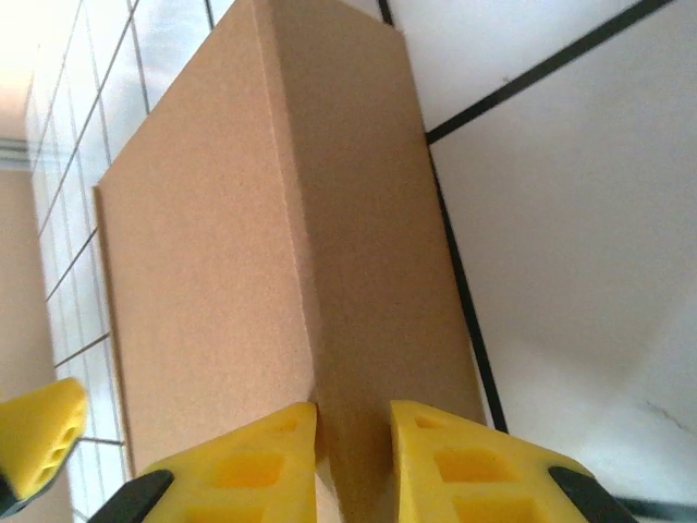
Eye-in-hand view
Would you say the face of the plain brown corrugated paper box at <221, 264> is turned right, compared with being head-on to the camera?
No.
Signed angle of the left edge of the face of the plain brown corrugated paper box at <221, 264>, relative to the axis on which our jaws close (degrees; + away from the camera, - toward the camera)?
45
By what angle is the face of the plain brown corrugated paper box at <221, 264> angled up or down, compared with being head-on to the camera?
Down by 6 degrees.
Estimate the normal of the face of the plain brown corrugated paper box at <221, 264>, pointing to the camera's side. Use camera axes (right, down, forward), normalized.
(-0.72, 0.04, -0.69)
